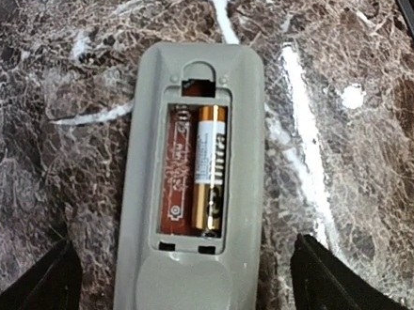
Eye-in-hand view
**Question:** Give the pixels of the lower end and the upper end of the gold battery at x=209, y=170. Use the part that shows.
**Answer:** x=206, y=235 and x=211, y=105

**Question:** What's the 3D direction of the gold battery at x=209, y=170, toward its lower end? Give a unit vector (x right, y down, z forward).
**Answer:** x=-0.04, y=0.99, z=-0.15

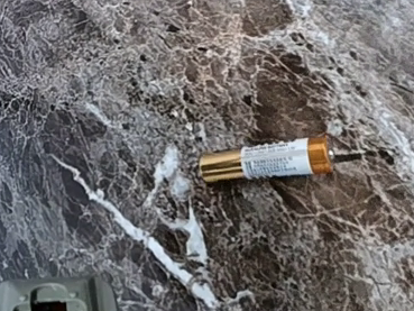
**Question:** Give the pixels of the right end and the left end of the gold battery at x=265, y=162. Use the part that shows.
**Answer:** x=331, y=155 and x=200, y=170

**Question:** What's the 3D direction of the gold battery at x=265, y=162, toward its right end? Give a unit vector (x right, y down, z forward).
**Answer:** x=0.85, y=-0.15, z=-0.51

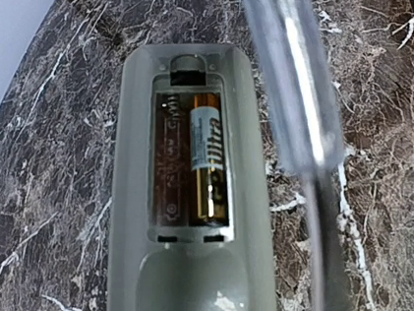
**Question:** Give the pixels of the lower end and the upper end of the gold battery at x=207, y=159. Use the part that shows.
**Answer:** x=212, y=225 and x=202, y=93

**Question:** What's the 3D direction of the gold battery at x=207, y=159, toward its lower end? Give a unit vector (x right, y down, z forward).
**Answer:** x=0.07, y=0.89, z=-0.45

